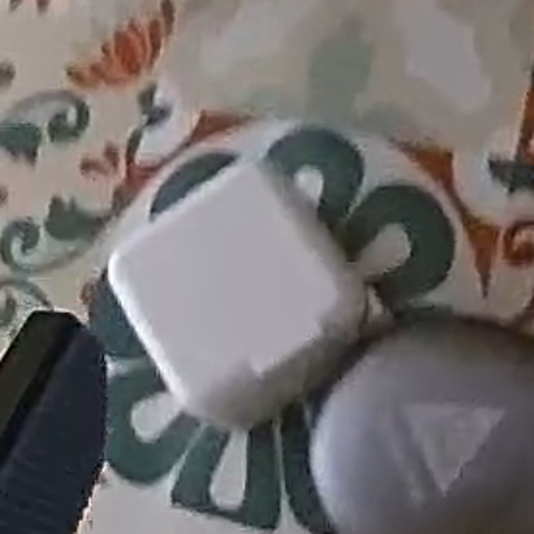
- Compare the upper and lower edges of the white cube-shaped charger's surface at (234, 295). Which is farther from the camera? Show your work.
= Normal (right, down, forward): [-0.31, -0.27, -0.91]
Result: upper
